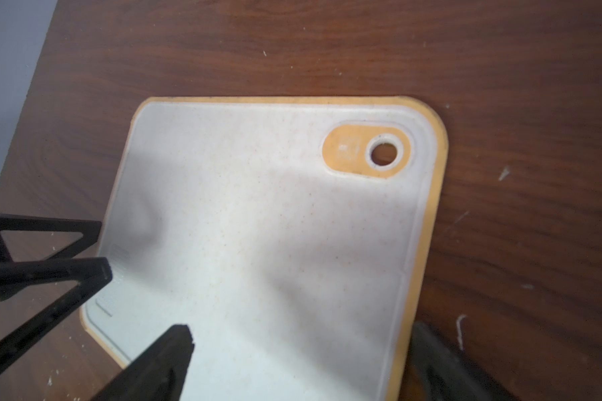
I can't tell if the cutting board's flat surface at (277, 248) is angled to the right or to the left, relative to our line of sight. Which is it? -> to the left
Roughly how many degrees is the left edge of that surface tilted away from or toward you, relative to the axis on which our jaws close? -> away from me by 26 degrees
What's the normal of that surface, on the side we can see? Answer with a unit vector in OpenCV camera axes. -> (-0.40, -0.18, -0.90)
